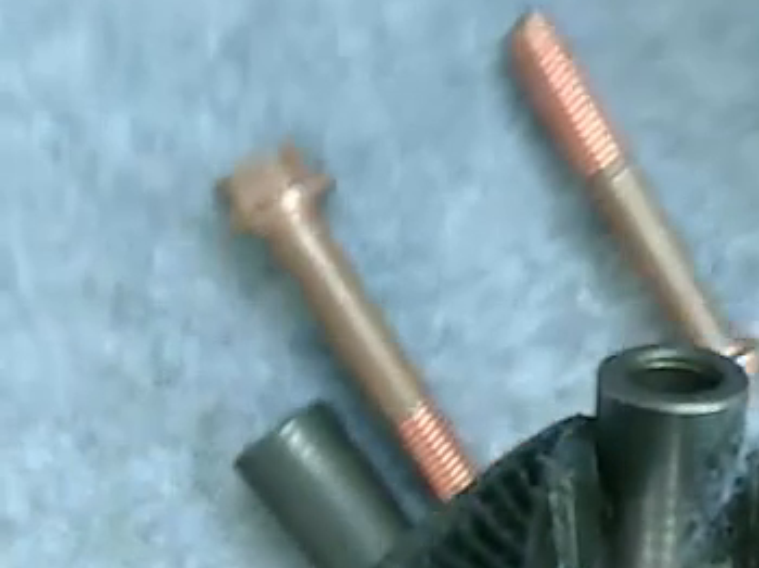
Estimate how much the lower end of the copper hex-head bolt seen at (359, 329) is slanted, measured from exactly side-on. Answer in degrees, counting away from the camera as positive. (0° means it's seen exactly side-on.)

6

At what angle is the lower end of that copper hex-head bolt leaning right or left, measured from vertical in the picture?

right by 32 degrees

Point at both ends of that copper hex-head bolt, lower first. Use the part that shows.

(460, 491) and (251, 157)

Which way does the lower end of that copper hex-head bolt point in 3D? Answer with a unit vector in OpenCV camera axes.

(0.50, 0.86, 0.07)

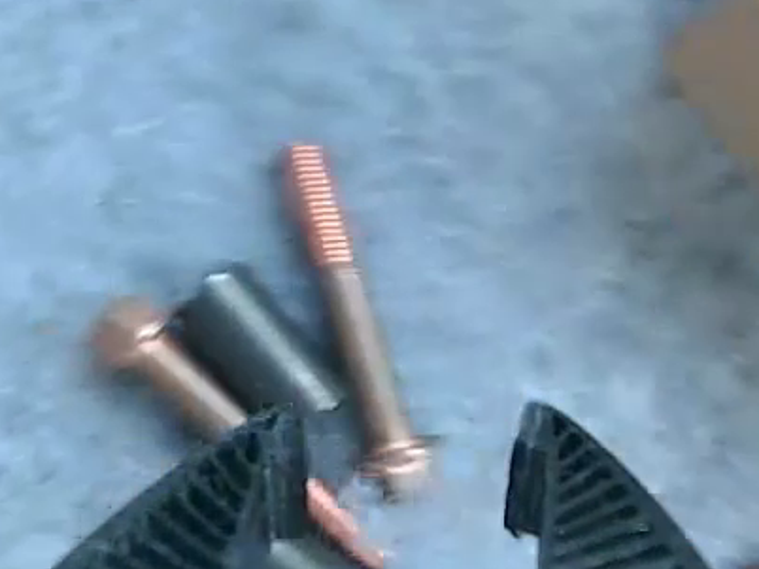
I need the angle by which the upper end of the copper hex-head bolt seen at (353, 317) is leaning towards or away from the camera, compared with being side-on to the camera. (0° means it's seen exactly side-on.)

towards by 1 degree

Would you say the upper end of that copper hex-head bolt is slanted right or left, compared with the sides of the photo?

left

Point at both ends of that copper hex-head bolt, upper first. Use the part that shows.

(296, 144) and (410, 495)

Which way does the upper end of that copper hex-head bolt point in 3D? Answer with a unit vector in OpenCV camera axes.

(-0.31, -0.95, 0.00)

